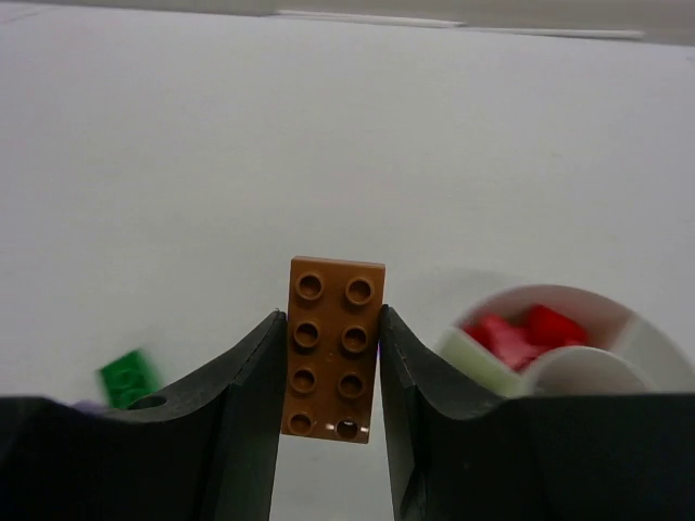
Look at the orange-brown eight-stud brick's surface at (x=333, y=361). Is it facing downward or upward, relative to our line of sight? Downward
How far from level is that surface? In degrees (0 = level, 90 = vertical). 31 degrees
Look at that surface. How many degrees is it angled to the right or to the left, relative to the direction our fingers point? To the right by 2 degrees
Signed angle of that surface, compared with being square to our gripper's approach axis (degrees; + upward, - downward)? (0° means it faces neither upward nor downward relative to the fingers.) 45
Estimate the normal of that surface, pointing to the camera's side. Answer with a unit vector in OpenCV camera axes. (0.01, 0.08, -1.00)
